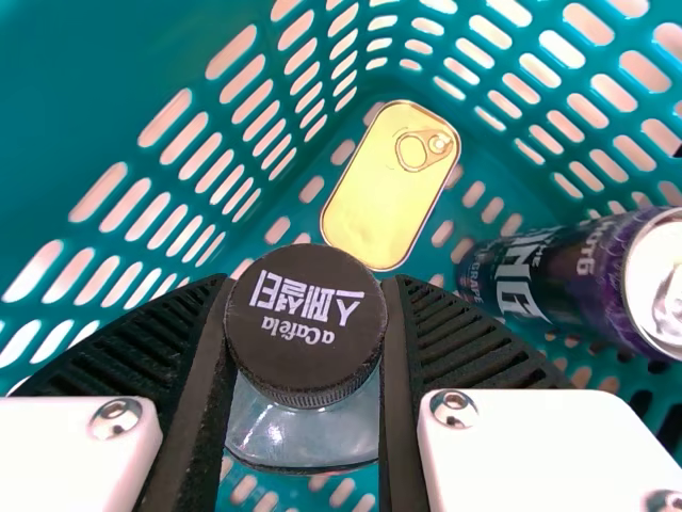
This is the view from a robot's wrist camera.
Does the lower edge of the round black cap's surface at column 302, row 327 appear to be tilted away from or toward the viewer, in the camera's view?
toward the viewer
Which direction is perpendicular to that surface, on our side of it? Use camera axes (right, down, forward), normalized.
x=0.01, y=-0.48, z=-0.88
